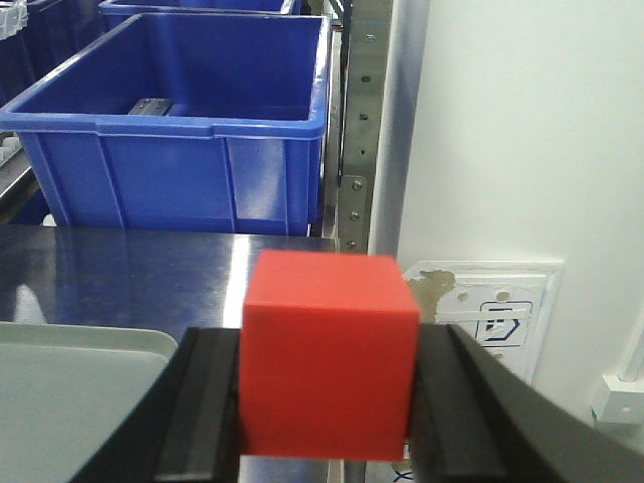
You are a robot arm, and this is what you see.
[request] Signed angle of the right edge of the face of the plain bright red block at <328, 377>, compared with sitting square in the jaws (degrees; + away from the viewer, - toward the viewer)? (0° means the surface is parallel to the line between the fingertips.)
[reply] 4
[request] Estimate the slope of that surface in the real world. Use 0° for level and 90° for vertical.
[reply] 86°
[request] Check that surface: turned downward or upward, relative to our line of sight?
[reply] down
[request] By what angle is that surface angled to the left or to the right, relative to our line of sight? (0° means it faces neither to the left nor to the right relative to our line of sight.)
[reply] 7° right
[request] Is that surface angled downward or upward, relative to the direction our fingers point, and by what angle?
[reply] 2° down
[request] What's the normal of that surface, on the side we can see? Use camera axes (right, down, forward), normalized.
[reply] x=0.08, y=0.43, z=-0.90
